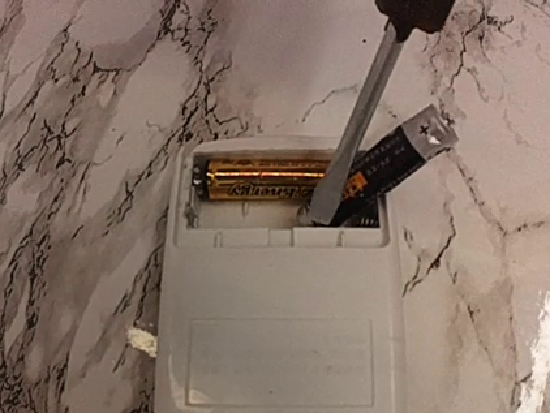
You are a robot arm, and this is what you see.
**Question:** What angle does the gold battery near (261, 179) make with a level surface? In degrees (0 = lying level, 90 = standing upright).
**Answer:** 5°

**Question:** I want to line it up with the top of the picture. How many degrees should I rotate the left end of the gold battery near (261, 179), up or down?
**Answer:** 0°

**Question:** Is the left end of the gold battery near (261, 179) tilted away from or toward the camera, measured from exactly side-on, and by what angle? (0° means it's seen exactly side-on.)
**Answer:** 3° away from the camera

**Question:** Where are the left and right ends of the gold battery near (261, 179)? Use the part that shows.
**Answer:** (193, 180) and (328, 181)

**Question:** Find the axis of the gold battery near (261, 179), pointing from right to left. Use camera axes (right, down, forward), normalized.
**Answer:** [-1.00, -0.01, 0.03]

